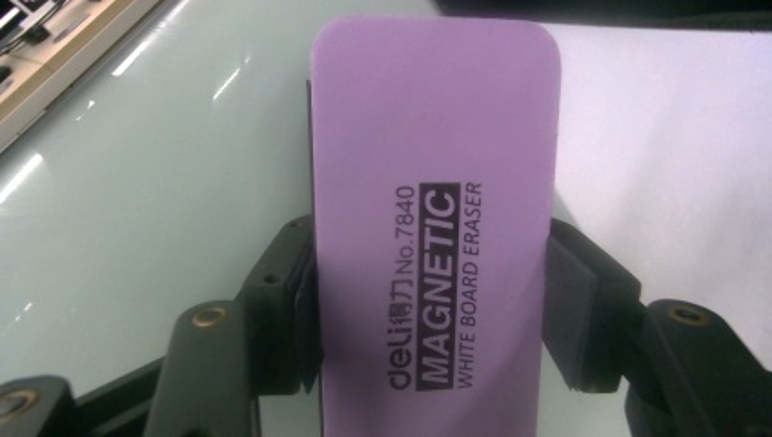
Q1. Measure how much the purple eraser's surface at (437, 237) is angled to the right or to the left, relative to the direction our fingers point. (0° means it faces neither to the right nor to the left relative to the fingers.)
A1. 3° right

